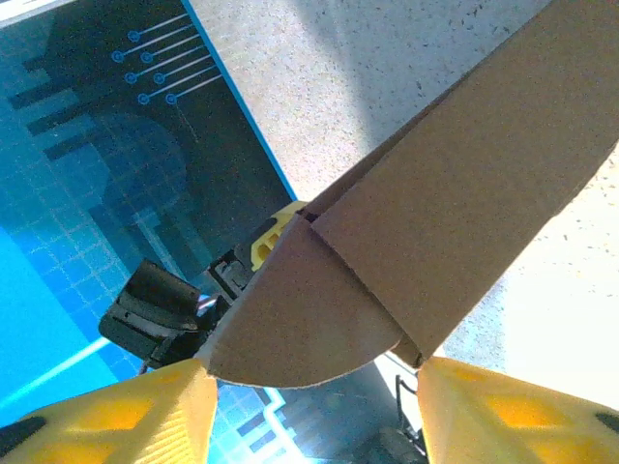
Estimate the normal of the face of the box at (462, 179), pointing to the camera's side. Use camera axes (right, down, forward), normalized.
(0.23, -0.10, -0.97)
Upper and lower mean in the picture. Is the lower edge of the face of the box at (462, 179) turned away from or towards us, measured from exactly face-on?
Towards.
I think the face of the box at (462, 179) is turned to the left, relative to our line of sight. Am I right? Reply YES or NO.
NO
